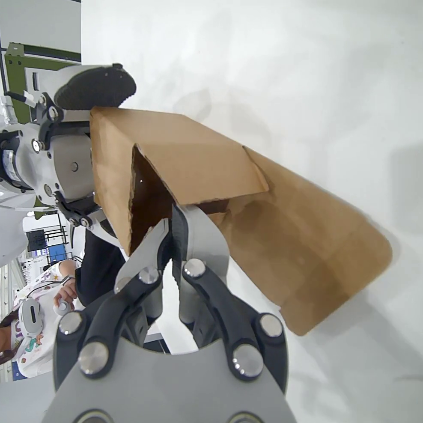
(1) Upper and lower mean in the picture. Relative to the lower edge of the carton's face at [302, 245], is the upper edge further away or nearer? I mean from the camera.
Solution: nearer
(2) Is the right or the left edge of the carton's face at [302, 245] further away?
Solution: left
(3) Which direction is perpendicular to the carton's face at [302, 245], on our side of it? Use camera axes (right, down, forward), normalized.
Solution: (-0.75, 0.12, -0.66)
